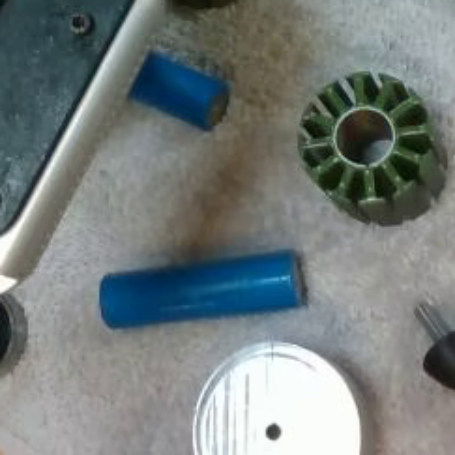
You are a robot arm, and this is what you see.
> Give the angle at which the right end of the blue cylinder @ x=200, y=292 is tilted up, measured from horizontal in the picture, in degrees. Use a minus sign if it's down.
7
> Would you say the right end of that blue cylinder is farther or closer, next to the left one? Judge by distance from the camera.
closer
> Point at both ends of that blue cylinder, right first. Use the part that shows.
x=301, y=279 and x=99, y=305
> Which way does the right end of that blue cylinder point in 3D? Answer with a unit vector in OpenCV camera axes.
(0.96, -0.14, -0.26)
